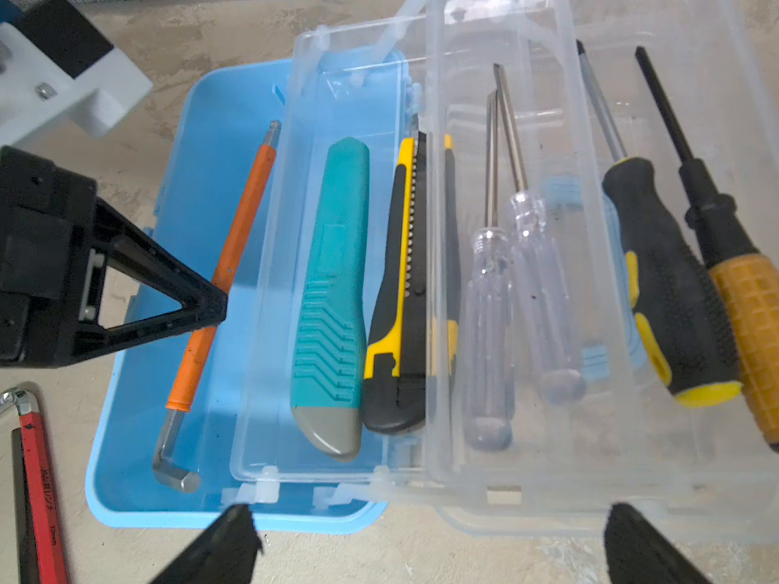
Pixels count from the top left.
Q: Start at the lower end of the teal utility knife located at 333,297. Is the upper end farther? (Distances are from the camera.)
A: Yes.
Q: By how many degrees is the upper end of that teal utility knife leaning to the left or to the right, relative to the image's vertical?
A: 5° right.
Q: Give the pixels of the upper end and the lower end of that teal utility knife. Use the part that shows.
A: 348,137 and 317,460
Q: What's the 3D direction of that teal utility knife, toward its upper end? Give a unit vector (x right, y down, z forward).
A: x=0.04, y=-0.90, z=0.43
